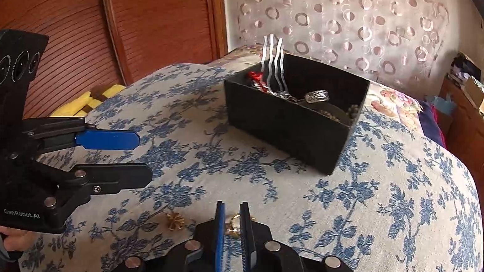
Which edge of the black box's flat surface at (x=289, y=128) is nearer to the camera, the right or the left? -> Right
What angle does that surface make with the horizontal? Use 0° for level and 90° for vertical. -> 89 degrees
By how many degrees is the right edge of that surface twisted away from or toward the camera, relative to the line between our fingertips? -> 42 degrees toward
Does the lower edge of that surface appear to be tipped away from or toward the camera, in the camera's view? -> Away
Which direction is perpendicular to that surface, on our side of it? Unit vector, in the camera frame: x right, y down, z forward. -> [-0.64, 0.53, -0.56]
